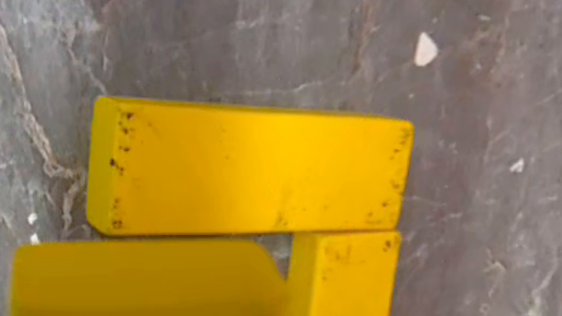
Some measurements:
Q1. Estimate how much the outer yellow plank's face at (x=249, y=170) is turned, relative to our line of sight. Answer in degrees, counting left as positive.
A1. -36

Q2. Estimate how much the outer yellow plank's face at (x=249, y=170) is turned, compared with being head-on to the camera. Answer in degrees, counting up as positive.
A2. -14

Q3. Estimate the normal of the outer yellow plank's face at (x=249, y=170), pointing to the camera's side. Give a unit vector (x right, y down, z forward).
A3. x=0.61, y=0.19, z=-0.77

